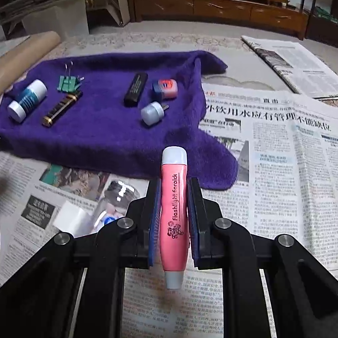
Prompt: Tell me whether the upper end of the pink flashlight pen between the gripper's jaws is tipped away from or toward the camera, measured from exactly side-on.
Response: away from the camera

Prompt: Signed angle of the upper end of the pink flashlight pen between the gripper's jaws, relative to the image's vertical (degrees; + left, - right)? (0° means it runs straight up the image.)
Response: 0

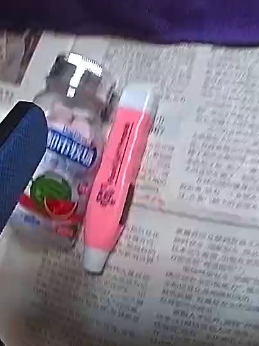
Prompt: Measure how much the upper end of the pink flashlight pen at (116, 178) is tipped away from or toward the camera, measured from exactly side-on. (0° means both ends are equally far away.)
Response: 8 deg away from the camera

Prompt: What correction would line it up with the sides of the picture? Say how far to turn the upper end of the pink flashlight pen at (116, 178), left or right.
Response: turn it 15 deg left

